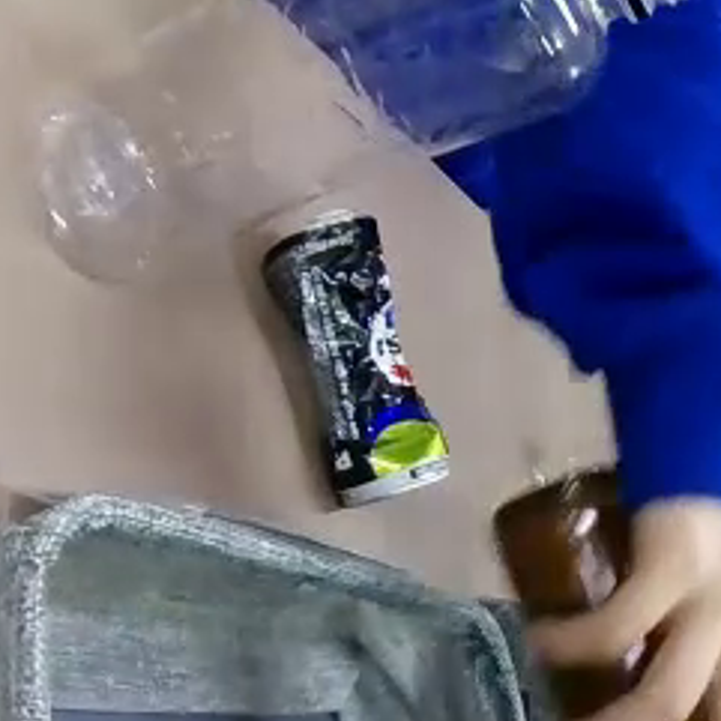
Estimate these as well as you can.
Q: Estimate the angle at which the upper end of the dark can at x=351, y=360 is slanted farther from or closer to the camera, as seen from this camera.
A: 2 degrees farther from the camera
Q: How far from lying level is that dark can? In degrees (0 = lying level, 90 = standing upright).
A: 0 degrees
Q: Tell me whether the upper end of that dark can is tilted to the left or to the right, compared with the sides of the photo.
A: To the left
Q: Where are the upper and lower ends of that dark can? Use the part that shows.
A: x=310, y=223 and x=394, y=496
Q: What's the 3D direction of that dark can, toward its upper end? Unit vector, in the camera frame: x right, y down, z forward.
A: x=-0.30, y=-0.95, z=0.03
